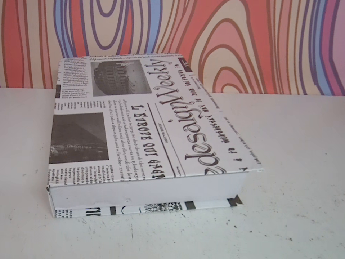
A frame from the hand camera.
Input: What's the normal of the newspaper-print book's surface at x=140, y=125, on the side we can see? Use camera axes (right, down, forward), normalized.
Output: x=0.16, y=-0.84, z=-0.51
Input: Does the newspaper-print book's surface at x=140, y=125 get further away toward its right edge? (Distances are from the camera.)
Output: yes
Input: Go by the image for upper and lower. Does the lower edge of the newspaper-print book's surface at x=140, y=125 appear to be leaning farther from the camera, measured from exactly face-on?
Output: no
